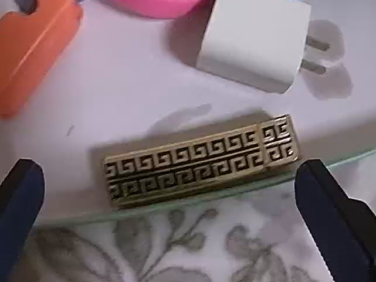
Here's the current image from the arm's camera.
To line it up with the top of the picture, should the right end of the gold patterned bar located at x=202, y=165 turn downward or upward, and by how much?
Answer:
turn it 16° down
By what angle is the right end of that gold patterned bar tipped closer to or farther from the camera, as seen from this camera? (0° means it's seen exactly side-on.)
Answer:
7° farther
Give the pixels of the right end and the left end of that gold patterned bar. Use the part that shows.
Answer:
x=296, y=136 and x=107, y=189
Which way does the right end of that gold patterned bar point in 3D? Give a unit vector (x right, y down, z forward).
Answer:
[0.96, -0.26, 0.09]
